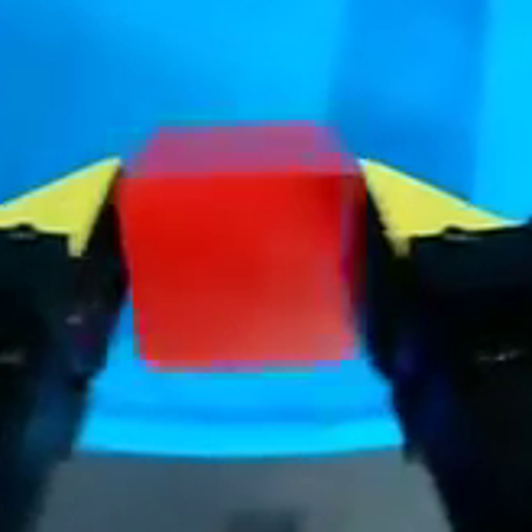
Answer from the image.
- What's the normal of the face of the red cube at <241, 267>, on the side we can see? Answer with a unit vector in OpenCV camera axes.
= (0.07, 0.47, -0.88)
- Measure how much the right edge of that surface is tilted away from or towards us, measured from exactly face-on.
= 2 degrees away from us
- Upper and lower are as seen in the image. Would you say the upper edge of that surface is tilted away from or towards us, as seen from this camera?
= towards us
